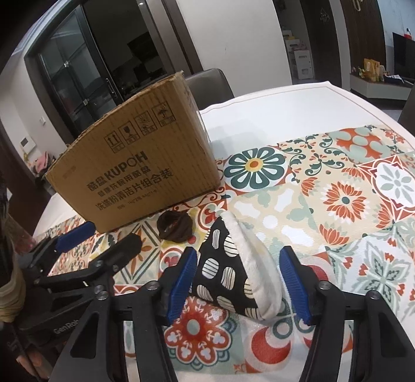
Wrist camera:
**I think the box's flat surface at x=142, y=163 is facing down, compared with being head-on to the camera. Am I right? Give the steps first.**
Normal (right, down, forward): x=0.11, y=0.66, z=-0.74
Result: Yes

